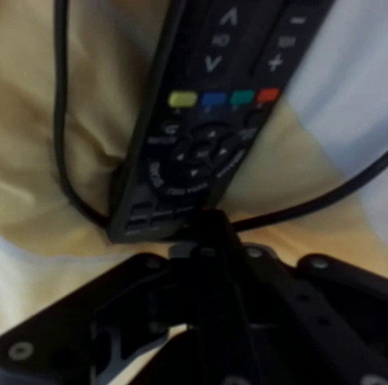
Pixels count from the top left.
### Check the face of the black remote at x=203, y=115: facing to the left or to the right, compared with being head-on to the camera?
Right.

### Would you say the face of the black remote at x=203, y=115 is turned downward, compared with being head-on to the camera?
Yes.

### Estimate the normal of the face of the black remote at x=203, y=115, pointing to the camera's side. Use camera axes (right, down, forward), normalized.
[0.36, 0.69, -0.63]

